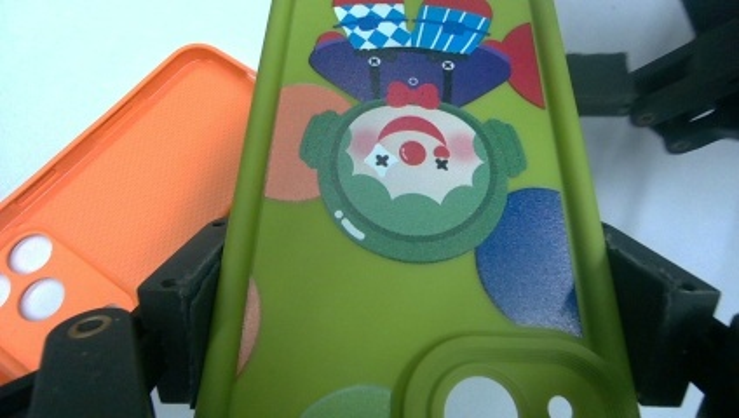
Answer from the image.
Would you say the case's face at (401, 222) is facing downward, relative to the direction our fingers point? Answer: No.
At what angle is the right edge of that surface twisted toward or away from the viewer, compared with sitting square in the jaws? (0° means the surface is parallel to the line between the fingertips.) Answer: 0°.
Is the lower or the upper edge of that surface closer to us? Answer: Lower.
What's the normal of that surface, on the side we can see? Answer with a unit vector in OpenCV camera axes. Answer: x=0.01, y=-0.33, z=-0.94
